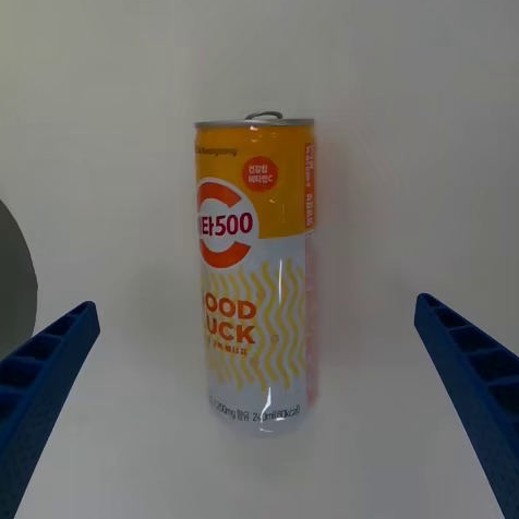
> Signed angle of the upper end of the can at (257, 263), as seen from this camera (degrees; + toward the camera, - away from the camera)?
20
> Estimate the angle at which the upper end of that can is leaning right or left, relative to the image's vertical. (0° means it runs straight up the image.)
3° left
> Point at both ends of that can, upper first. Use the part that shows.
(250, 113) and (265, 432)
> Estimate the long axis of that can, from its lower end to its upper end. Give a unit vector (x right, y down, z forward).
x=-0.04, y=-0.95, z=-0.30
